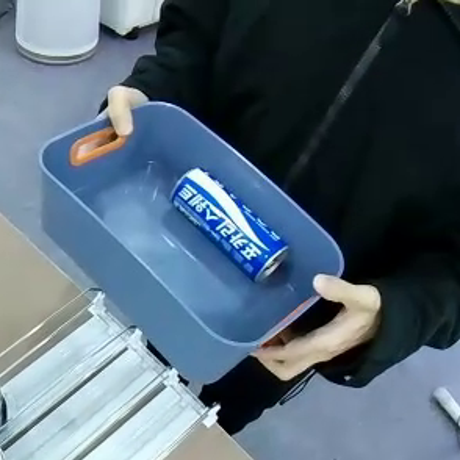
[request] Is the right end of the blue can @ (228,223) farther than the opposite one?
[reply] No.
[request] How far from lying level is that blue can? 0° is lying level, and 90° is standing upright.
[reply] 5 degrees.
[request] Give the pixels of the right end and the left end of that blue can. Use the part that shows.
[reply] (274,269) and (181,178)
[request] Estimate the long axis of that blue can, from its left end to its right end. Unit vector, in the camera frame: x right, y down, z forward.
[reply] [0.70, 0.68, -0.22]
